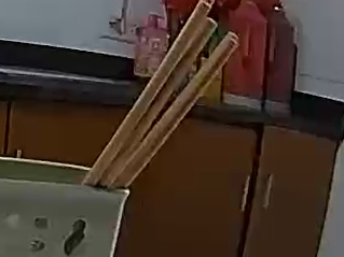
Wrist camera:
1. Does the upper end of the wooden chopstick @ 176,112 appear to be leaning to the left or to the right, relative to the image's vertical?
To the right
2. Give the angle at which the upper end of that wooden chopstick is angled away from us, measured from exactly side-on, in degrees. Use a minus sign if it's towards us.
-4
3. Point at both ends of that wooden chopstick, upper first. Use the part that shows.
235,34 and 114,189
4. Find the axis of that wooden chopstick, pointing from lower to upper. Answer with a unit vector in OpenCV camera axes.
(0.64, -0.76, -0.09)
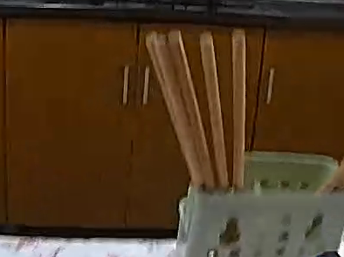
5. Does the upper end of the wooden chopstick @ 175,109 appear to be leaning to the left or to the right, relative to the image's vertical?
To the left
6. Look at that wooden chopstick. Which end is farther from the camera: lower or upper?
The lower end
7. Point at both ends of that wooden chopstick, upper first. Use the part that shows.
150,31 and 199,188
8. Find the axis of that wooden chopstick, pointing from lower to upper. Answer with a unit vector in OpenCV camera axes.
(-0.25, -0.78, -0.57)
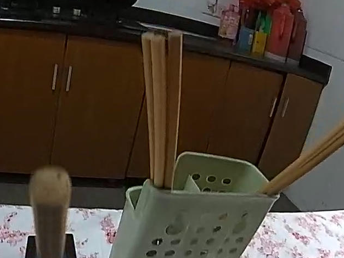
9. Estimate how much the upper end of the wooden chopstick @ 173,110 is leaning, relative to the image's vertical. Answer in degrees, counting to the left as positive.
-2
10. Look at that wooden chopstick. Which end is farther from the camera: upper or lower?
The lower end
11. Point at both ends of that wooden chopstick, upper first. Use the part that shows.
173,31 and 168,188
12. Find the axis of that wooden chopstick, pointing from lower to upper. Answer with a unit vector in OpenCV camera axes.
(0.04, -0.72, -0.70)
